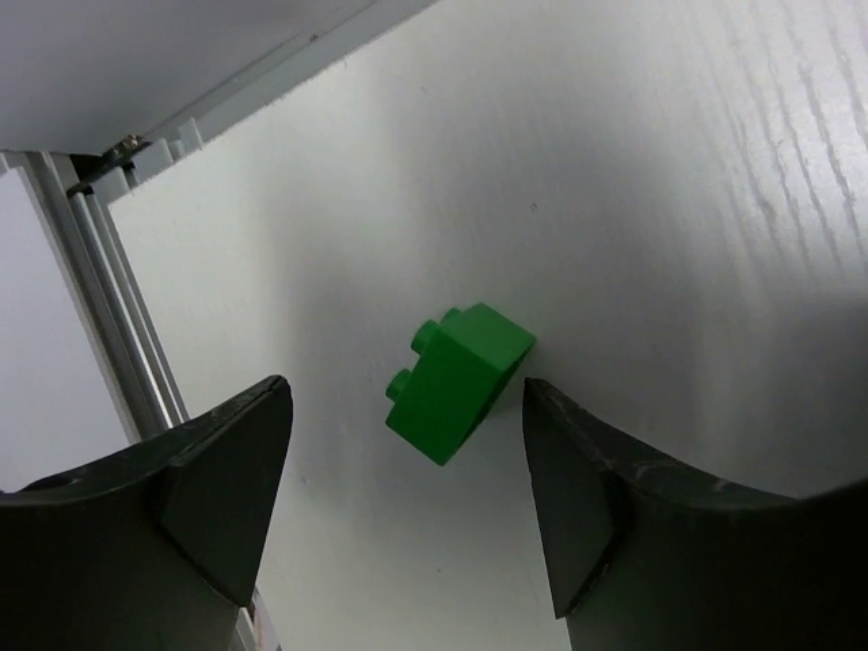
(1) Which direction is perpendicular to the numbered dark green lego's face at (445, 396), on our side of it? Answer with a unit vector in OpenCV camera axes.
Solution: (-0.37, 0.23, -0.90)
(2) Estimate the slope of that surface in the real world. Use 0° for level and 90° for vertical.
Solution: 2°
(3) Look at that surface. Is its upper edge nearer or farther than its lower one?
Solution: nearer
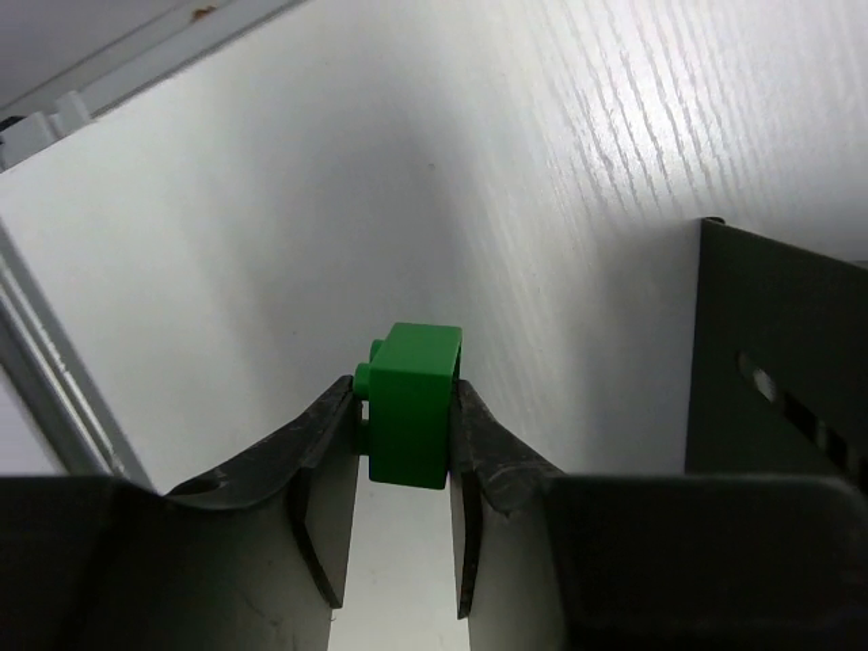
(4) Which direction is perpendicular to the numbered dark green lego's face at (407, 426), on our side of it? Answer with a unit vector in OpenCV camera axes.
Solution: (-0.13, 0.28, -0.95)
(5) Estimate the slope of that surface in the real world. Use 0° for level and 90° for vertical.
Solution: 1°
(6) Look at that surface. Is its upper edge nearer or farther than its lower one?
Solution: nearer
